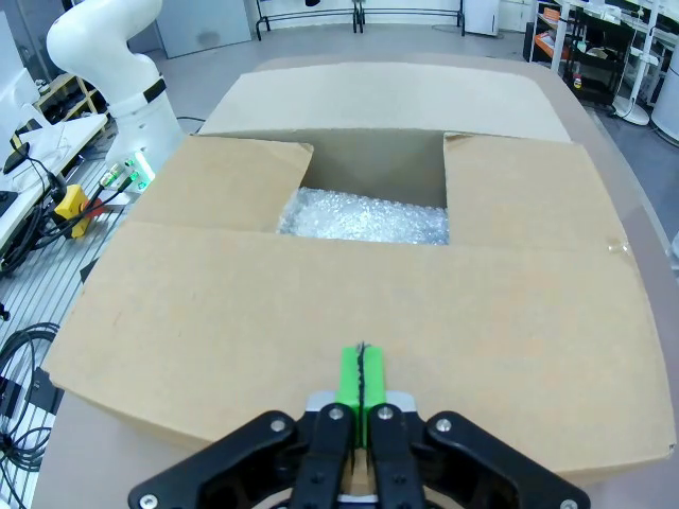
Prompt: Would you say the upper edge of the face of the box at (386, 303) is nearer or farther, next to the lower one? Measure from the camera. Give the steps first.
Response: Normal (right, down, forward): [-0.10, -0.65, -0.76]
Result: farther

